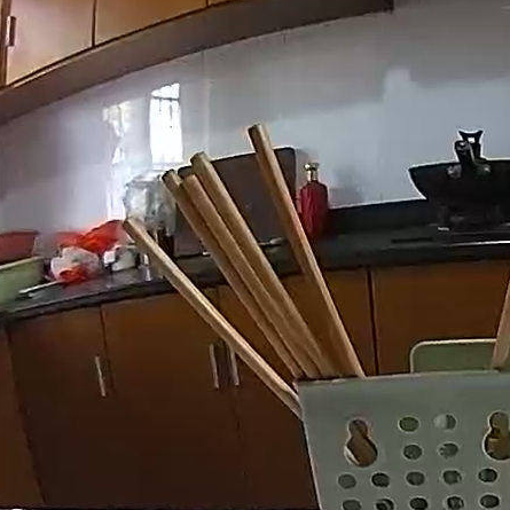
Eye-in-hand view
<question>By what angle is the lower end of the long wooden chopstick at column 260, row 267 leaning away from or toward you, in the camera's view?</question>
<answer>19 degrees away</answer>
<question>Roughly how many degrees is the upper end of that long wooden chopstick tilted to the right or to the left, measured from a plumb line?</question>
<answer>24 degrees left</answer>
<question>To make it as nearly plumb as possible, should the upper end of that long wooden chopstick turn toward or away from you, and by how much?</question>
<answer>turn it 17 degrees away from me</answer>
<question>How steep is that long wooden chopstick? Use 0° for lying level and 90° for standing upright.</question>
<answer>62 degrees</answer>
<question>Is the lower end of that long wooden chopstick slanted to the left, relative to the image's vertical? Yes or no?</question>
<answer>no</answer>
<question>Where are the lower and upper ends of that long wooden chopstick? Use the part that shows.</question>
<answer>column 327, row 380 and column 197, row 154</answer>
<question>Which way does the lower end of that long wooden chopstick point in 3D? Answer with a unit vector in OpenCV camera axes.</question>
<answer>x=0.49, y=0.82, z=0.30</answer>
